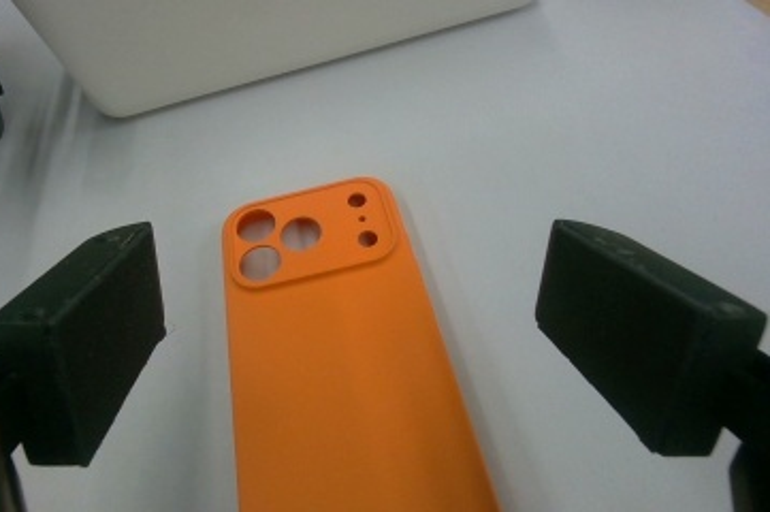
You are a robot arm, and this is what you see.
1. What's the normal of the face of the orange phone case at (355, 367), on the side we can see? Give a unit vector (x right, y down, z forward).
(-0.04, -0.52, -0.85)
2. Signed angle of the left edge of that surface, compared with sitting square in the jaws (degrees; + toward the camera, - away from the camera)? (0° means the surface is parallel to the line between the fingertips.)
-10
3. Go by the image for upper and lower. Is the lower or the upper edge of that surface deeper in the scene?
upper
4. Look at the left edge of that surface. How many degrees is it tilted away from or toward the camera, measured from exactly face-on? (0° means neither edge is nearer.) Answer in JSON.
{"direction": "away", "degrees": 5}
